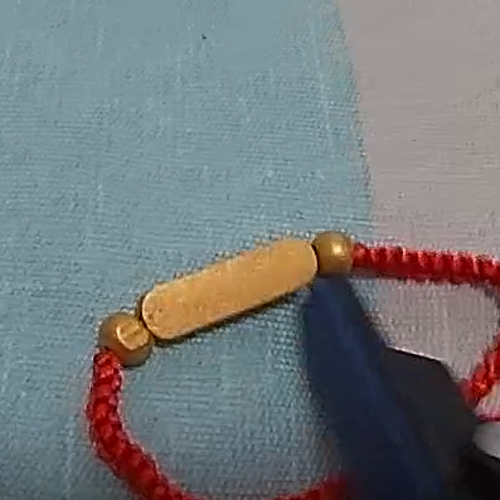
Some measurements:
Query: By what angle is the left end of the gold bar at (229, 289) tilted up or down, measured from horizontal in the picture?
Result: 22 degrees down
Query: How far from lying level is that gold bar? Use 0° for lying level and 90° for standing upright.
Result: 2 degrees
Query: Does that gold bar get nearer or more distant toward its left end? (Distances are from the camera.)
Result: Nearer
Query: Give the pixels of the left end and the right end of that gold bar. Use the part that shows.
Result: (142, 322) and (315, 253)
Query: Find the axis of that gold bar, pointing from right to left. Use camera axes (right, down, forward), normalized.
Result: x=-0.88, y=0.34, z=-0.33
